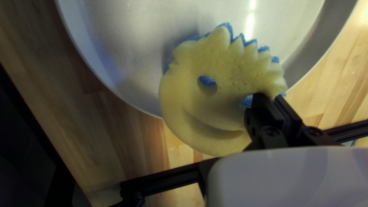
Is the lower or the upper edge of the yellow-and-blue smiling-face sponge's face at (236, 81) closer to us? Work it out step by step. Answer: Normal (right, down, forward): (-0.25, 0.47, -0.85)
Result: Upper
